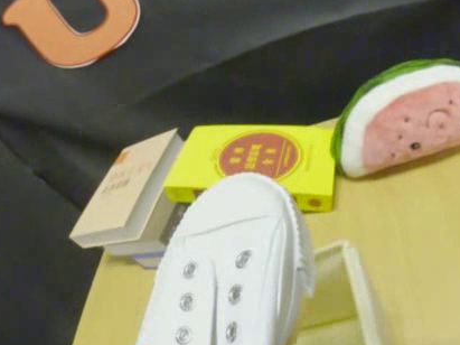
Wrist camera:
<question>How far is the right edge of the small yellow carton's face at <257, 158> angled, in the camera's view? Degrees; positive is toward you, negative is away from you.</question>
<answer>13</answer>
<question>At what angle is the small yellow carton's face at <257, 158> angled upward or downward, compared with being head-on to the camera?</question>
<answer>46 degrees upward</answer>
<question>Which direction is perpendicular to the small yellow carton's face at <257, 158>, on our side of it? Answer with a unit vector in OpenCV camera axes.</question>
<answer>[-0.22, -0.67, -0.71]</answer>
